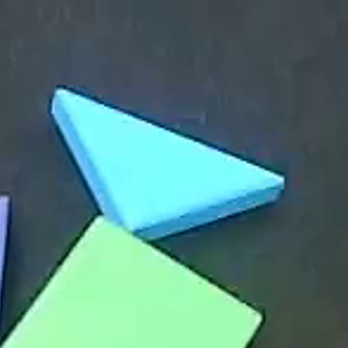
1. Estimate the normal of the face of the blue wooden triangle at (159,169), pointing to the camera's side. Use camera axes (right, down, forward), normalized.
(0.22, -0.52, -0.83)
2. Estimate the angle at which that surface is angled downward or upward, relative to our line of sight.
32° upward
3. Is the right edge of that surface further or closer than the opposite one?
Further
